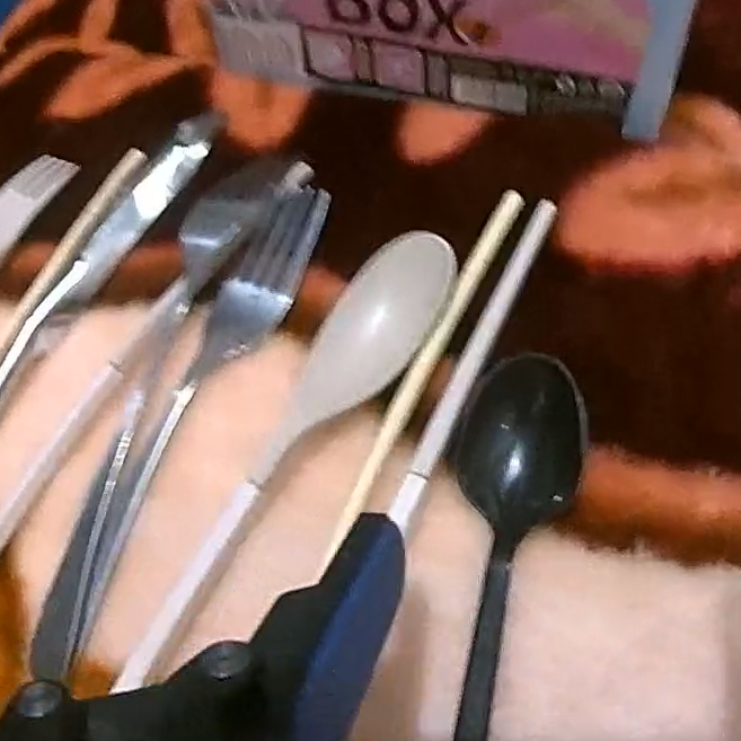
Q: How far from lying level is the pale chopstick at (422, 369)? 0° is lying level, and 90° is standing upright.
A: 1 degree
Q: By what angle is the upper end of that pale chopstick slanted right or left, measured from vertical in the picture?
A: right by 27 degrees
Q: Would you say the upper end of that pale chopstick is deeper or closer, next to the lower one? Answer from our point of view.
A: deeper
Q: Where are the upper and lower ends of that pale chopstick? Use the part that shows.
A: (518, 192) and (333, 548)
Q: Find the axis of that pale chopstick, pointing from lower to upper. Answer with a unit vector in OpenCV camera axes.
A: x=0.46, y=-0.83, z=0.32
